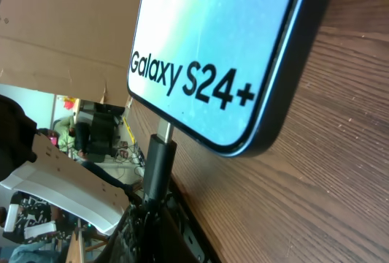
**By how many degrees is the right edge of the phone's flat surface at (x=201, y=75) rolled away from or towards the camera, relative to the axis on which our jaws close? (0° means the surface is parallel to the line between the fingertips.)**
Towards by 58 degrees.

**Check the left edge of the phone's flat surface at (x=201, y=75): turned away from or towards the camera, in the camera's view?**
Away.

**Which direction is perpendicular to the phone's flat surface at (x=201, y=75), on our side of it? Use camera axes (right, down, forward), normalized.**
[-0.74, -0.07, -0.66]

